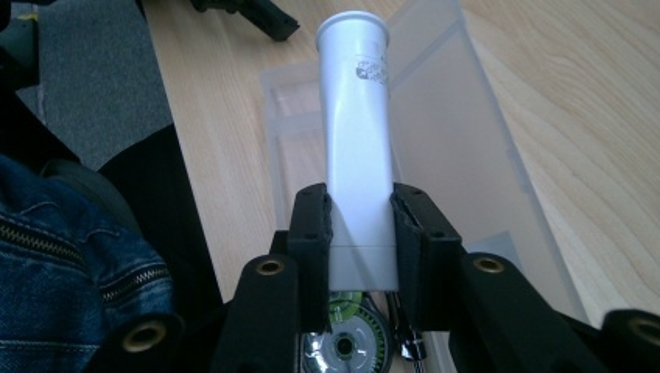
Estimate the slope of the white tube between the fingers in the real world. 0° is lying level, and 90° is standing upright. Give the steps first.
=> Ends: upper column 352, row 12; lower column 363, row 290
Axis, lower to upper (right, down, forward): [-0.02, -0.98, 0.20]
Up: [-0.07, -0.35, -0.93]
Result: 9°
